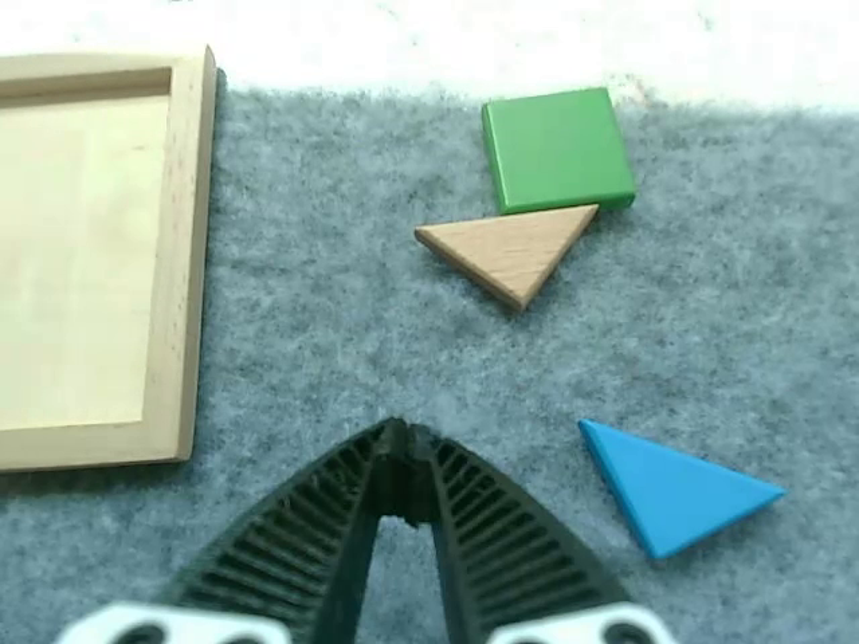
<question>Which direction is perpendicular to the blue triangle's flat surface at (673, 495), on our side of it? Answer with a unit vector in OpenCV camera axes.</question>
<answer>x=-0.05, y=-0.31, z=-0.95</answer>
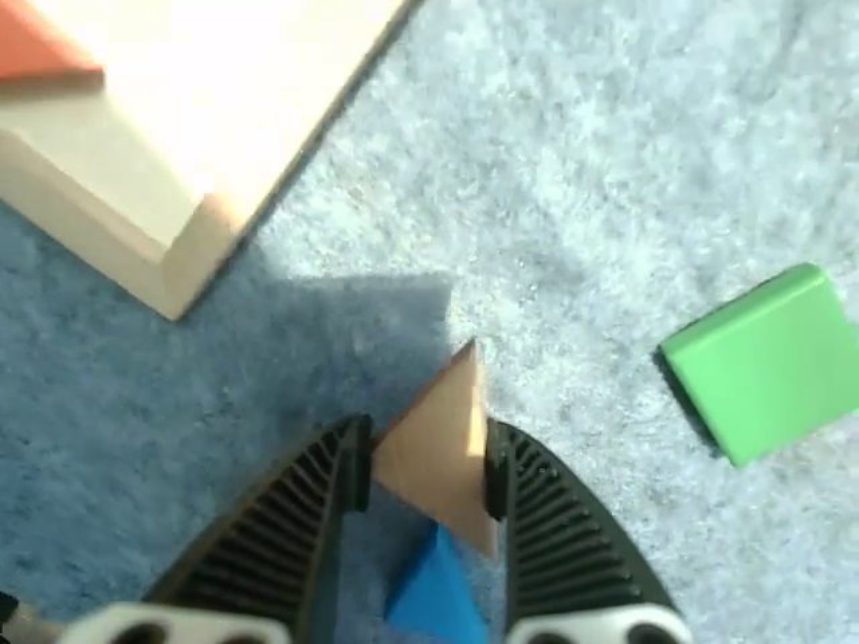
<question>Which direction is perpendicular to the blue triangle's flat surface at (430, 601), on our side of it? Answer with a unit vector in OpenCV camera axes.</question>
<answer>x=-0.03, y=0.39, z=-0.92</answer>
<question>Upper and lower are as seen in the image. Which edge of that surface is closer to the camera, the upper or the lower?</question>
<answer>The upper edge</answer>
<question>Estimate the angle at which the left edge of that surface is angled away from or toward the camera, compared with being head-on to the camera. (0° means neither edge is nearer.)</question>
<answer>Away from the camera by 2°</answer>
